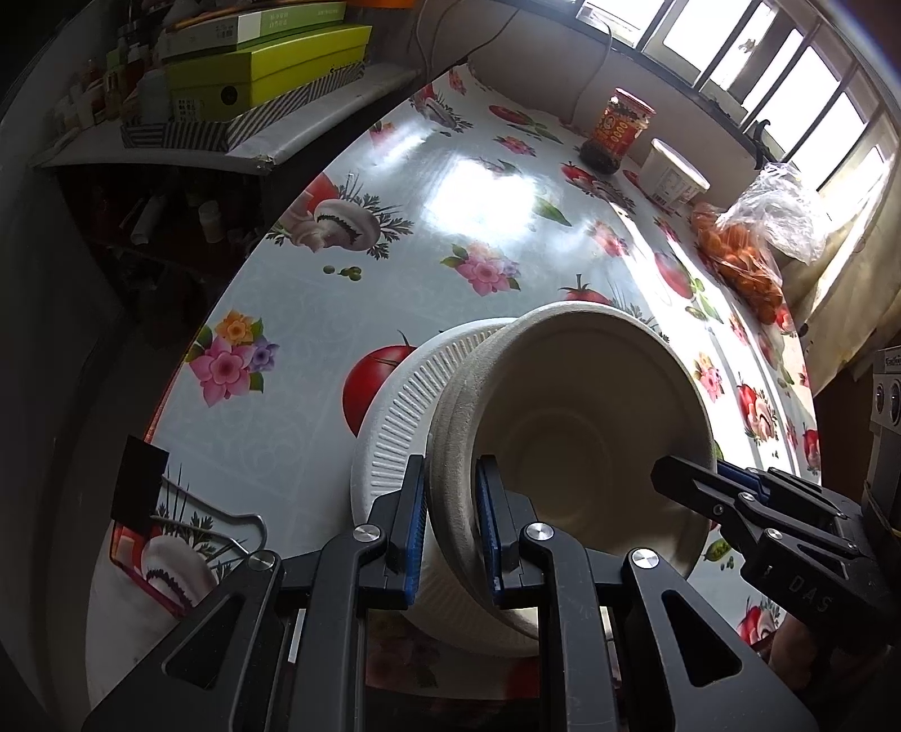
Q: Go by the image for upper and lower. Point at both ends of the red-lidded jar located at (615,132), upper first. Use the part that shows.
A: (638,98) and (592,167)
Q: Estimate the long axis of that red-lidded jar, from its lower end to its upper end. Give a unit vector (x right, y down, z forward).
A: (0.27, -0.43, -0.86)
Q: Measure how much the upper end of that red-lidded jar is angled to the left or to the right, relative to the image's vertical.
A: Right by 33°
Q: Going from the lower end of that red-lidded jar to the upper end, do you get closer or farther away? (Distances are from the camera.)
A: Closer
